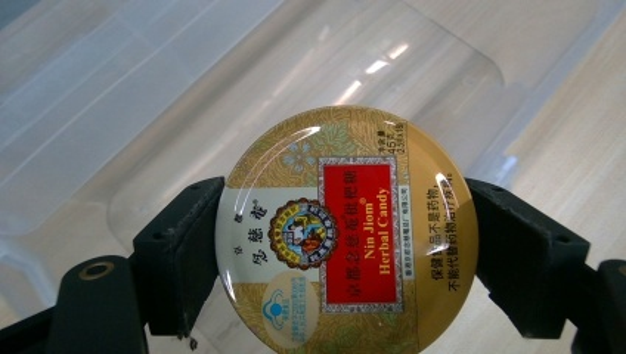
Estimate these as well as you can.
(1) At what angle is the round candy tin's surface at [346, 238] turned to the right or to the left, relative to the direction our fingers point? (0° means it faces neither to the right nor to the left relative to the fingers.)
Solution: To the left by 1 degree
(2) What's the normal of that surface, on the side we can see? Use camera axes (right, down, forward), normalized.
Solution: x=-0.01, y=-0.10, z=-0.99
